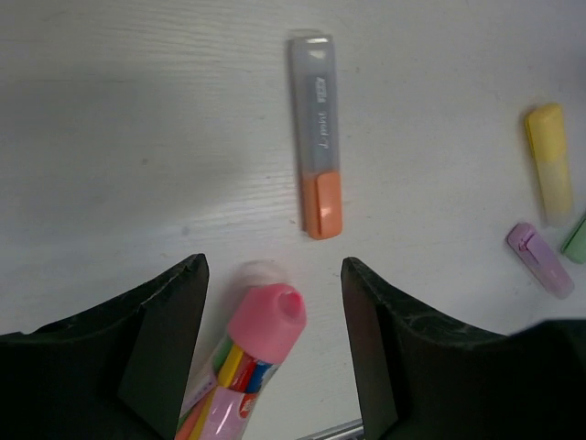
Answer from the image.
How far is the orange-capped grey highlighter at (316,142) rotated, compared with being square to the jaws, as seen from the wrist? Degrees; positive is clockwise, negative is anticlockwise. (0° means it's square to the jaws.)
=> -5
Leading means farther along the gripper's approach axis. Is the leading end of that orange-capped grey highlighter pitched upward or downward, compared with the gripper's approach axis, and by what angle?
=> Up by 59 degrees
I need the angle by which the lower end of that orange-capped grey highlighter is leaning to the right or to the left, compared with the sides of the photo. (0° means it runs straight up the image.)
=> Right by 3 degrees
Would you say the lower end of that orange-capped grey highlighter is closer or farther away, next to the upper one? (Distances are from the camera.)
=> Farther away
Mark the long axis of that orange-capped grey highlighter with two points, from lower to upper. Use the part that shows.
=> (321,239) and (311,33)
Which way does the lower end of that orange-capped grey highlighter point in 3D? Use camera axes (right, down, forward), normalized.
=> [0.07, 0.94, 0.33]
